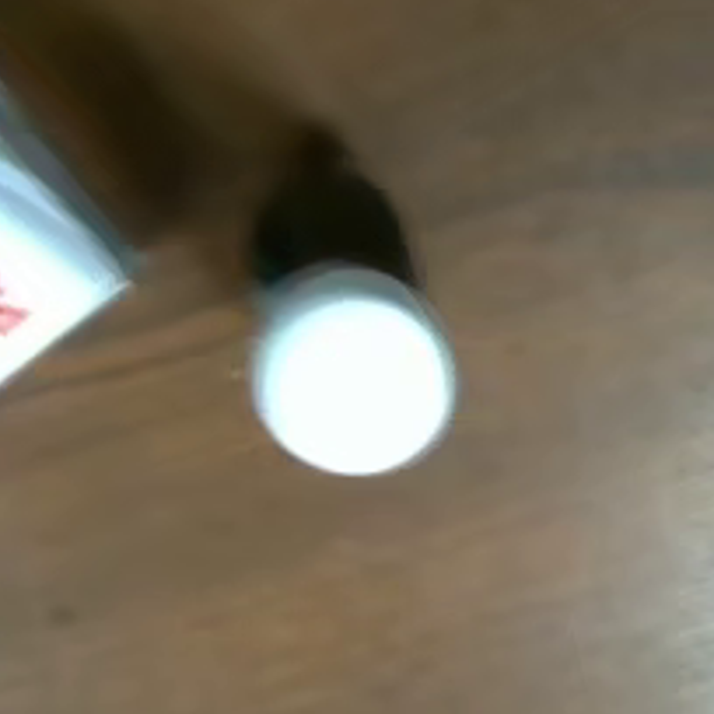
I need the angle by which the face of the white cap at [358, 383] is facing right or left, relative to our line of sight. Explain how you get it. Normal (right, down, forward): x=0.05, y=0.28, z=-0.96
Result: Right by 3°.
